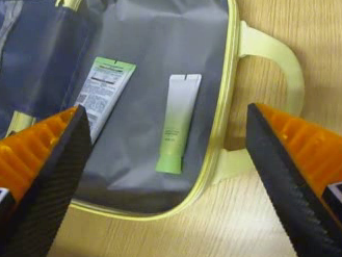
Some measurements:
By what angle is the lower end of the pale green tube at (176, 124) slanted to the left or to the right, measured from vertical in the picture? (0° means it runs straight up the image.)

to the left by 10 degrees

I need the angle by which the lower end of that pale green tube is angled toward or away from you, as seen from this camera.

toward me by 8 degrees

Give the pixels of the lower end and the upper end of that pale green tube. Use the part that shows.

(167, 173) and (185, 73)

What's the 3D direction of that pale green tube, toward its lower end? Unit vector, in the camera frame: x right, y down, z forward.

[-0.15, 0.98, -0.12]

